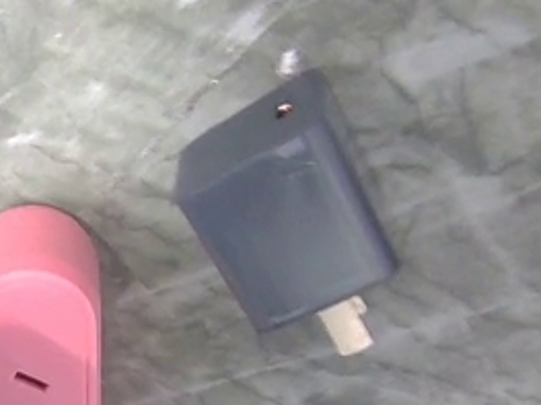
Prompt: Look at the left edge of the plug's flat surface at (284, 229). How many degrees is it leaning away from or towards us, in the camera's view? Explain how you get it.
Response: Normal (right, down, forward): (0.03, 0.37, -0.93)
Result: 3° towards us.

